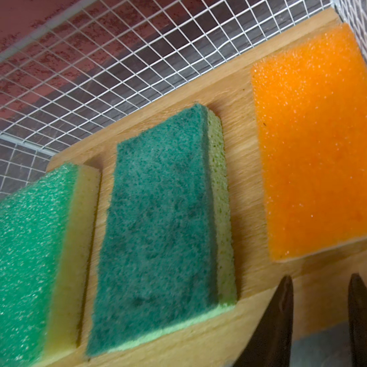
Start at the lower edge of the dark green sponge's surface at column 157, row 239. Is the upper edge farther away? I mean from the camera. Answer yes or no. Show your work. Normal (right, down, forward): x=-0.70, y=-0.34, z=-0.63
Result: yes
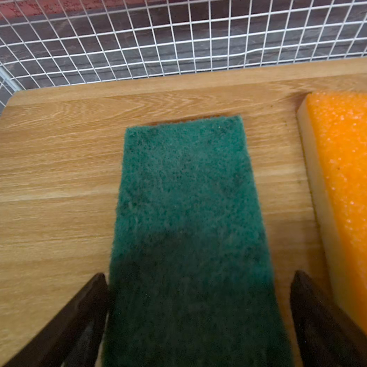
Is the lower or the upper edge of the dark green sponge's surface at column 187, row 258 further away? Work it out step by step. Normal (right, down, forward): x=-0.14, y=-0.40, z=-0.90
Result: upper
